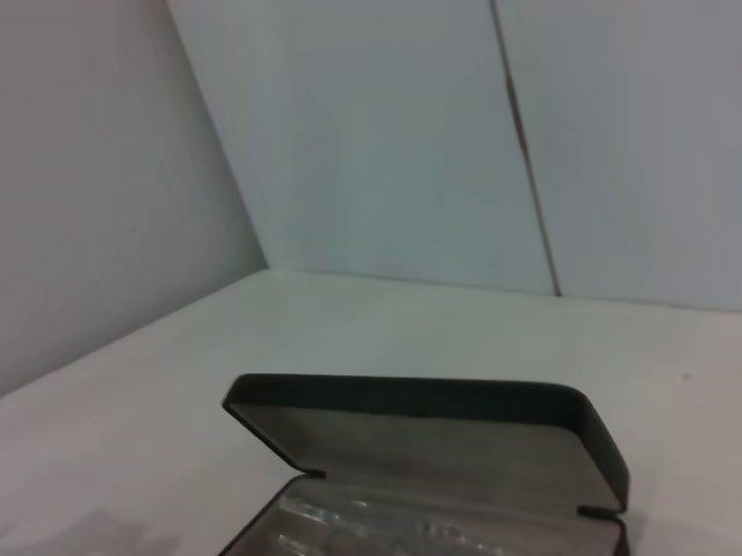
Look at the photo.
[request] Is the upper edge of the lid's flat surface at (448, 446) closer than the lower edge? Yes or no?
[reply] yes
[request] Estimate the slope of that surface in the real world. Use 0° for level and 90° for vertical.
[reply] 62 degrees
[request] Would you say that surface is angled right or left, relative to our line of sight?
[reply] left
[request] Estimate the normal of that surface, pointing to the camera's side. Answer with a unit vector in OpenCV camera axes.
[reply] x=-0.34, y=0.77, z=-0.54
